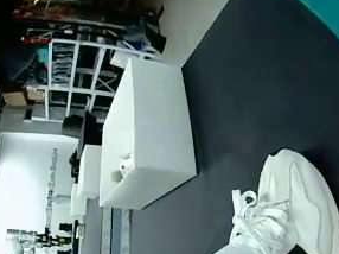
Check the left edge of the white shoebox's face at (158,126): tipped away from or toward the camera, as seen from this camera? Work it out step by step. Normal (right, down, forward): (0.47, -0.48, -0.74)
Result: toward
